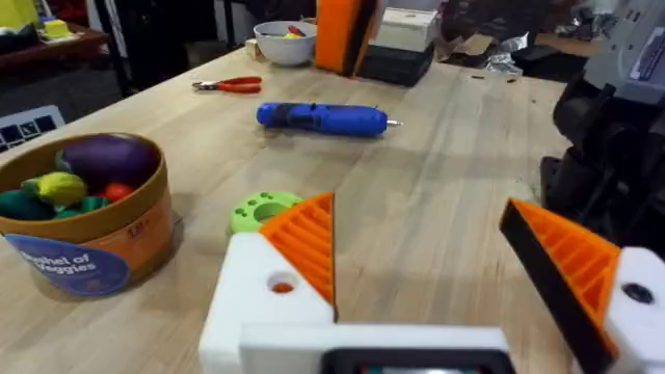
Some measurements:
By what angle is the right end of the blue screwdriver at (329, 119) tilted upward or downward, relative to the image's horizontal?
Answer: 5° down
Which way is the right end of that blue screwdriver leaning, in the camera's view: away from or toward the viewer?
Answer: toward
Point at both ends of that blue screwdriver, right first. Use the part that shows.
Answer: (401, 125) and (257, 113)
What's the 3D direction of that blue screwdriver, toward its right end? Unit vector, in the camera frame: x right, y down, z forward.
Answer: [0.98, 0.11, -0.13]
